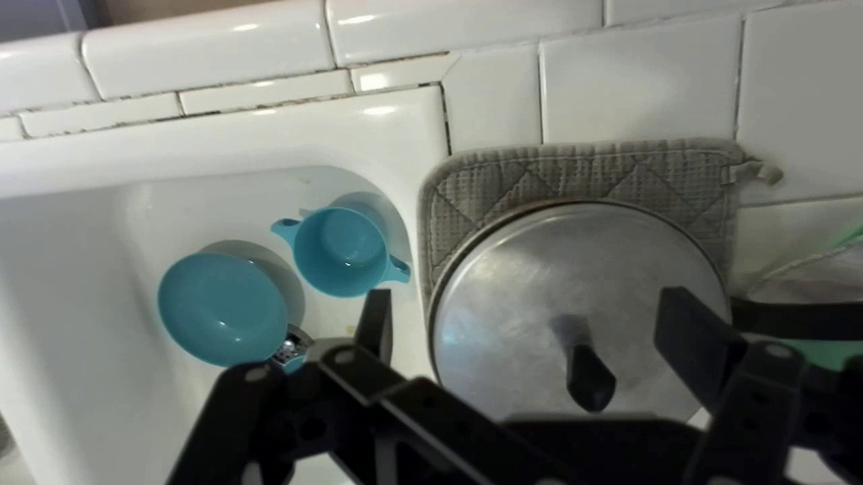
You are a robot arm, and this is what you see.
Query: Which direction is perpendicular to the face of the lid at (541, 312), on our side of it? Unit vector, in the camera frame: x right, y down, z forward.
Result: [-0.16, 0.24, -0.96]
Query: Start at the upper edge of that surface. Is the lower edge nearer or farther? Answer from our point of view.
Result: Farther
